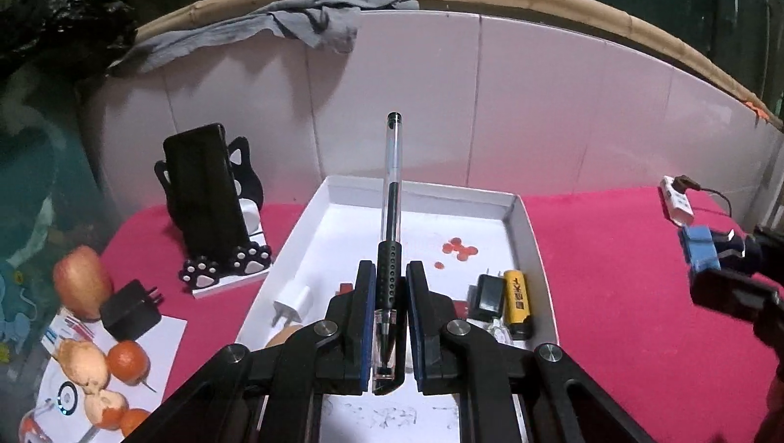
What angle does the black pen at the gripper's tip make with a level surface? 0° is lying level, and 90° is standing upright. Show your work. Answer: Ends: upper (394, 112); lower (383, 380)
Axis, lower to upper (right, down, forward): (0.03, -0.82, 0.57)
Up: (0.01, -0.75, -0.66)
Result: 14 degrees
